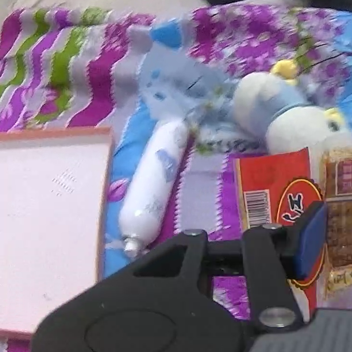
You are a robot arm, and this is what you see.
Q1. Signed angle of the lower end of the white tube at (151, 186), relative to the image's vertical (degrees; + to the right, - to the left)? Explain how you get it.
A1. Ends: lower (128, 256); upper (179, 118)
Result: -20

